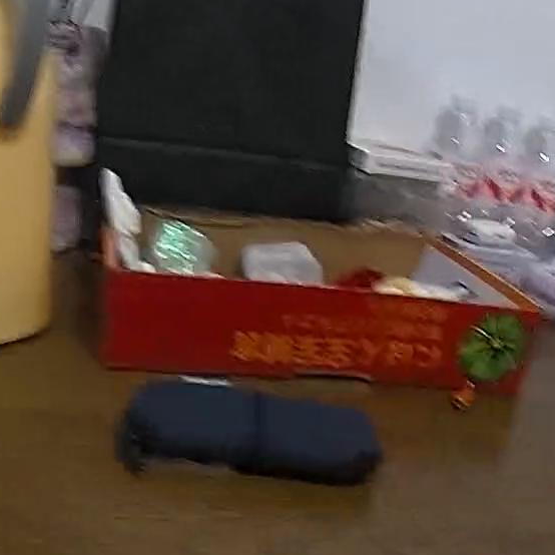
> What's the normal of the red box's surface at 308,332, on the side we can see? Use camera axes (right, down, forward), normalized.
(0.21, 0.31, -0.93)
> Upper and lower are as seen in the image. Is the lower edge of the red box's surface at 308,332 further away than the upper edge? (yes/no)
yes
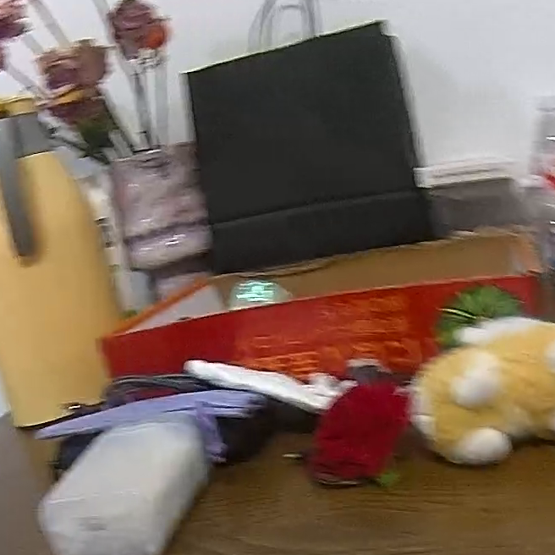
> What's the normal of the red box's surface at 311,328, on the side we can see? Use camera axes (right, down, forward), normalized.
(-0.28, 0.21, -0.94)
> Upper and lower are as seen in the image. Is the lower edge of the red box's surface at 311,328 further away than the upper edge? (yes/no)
yes
